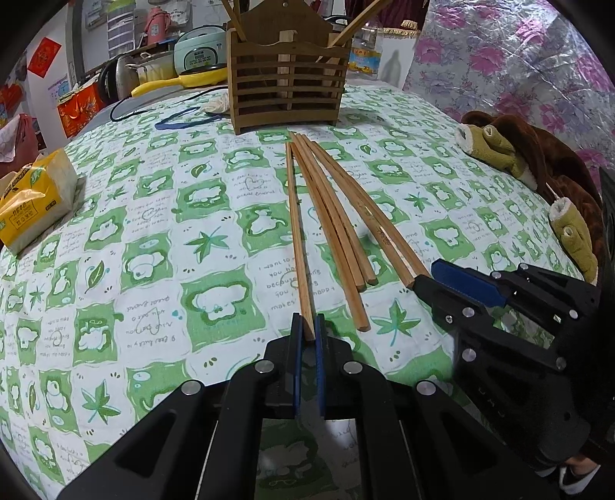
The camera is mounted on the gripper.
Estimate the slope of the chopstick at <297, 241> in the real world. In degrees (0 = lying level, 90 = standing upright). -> 0°
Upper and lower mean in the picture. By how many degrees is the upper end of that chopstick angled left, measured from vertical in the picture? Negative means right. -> 7
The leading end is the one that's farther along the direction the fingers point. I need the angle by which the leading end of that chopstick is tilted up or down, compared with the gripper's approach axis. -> up by 41°
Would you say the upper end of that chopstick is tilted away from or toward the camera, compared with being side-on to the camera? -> away
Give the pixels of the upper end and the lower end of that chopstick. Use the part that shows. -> <287, 142> and <309, 340>
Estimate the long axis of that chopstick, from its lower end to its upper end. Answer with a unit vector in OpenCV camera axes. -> [-0.11, -0.80, 0.59]
